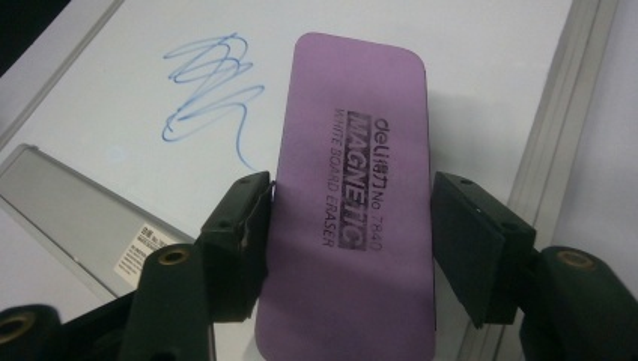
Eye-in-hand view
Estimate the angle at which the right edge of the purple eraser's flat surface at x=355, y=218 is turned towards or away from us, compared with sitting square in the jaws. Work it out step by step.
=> Normal (right, down, forward): (0.04, -0.31, -0.95)
Line between the fingertips: (1.00, 0.01, 0.01)
Result: away from us by 2 degrees
